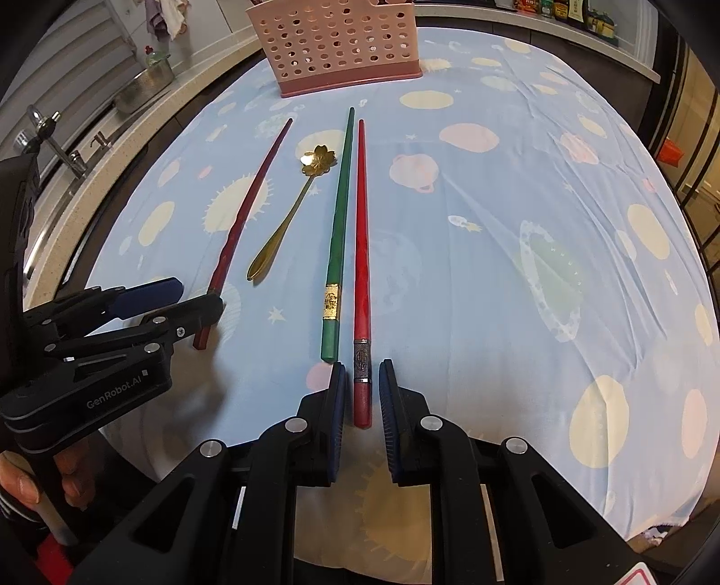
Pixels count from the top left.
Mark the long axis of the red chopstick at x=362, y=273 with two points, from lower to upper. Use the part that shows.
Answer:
x=362, y=428 and x=361, y=119
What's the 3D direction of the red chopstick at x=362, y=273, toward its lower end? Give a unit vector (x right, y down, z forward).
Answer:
(0.00, 0.89, -0.46)
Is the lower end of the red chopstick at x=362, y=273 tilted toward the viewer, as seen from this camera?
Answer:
Yes
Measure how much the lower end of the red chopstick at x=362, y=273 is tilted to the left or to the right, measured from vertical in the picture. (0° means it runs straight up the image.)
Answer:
0 degrees
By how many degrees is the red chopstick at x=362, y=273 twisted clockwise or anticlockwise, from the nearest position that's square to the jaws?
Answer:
0 degrees
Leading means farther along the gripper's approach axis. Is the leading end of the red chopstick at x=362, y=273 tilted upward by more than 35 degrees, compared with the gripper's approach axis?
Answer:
Yes
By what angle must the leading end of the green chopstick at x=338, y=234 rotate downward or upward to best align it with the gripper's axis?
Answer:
Turn it 50 degrees down
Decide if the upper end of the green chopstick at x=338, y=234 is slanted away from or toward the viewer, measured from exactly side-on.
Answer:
Away
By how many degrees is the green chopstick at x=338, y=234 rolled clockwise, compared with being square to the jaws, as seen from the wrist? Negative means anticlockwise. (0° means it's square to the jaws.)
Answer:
2
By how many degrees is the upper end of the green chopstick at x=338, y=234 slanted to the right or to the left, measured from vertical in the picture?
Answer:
6 degrees right
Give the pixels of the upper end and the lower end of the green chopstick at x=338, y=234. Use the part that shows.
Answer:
x=353, y=107 and x=328, y=362
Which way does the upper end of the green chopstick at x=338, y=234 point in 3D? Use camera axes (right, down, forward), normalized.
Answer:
(0.03, -0.89, 0.46)
